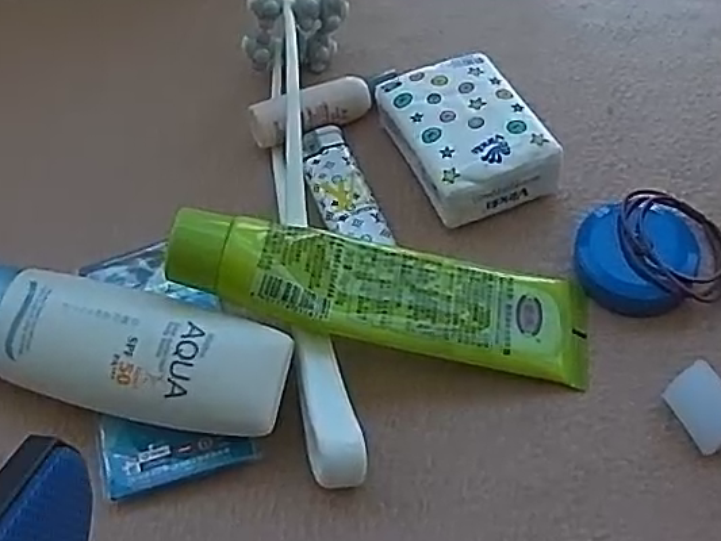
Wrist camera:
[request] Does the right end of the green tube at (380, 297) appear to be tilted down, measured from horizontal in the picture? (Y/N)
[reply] Y
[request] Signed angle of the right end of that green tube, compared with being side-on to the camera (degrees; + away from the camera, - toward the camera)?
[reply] 9
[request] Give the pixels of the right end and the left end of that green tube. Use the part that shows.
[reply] (595, 343) and (166, 246)
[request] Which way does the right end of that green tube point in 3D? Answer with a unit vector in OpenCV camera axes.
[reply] [0.97, 0.22, 0.11]
